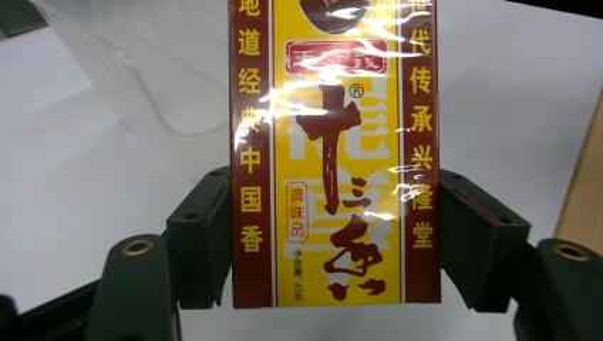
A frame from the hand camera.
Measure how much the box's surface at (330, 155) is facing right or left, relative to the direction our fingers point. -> 2 degrees right
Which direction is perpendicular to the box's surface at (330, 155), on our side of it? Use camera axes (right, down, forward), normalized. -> [0.03, 0.01, -1.00]
